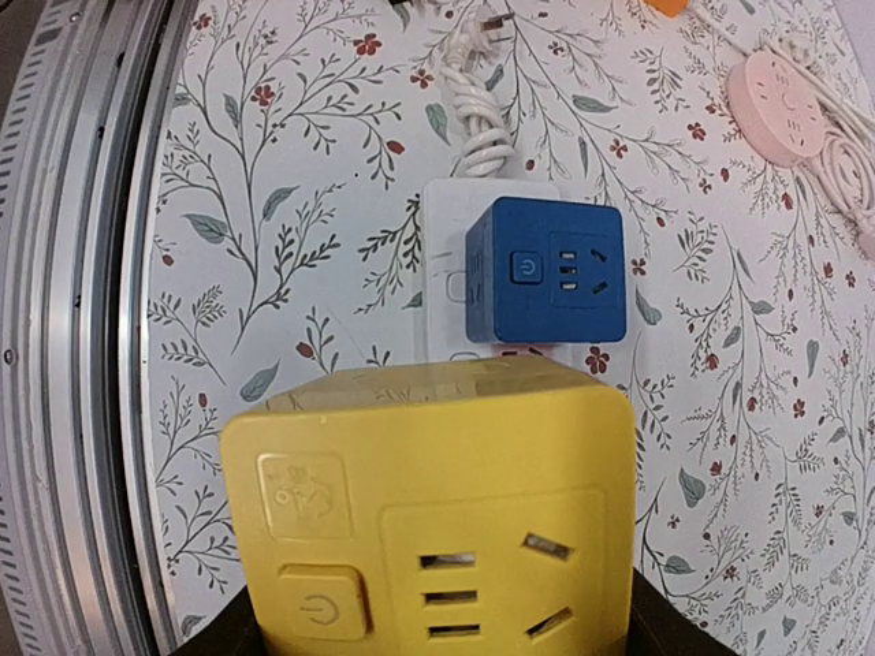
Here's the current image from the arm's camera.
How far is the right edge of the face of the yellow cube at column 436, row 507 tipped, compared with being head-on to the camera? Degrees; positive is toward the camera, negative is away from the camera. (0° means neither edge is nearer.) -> 0
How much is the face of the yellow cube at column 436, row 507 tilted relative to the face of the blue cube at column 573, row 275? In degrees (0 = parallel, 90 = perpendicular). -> 8 deg.
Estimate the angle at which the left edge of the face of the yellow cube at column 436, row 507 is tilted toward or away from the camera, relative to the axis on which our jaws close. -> 0 deg.
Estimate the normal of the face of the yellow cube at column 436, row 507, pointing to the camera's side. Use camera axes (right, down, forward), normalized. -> x=0.00, y=0.01, z=-1.00
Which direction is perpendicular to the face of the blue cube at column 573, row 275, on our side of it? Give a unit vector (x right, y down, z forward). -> x=0.13, y=-0.02, z=-0.99
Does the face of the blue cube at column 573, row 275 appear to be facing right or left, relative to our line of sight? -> Right.
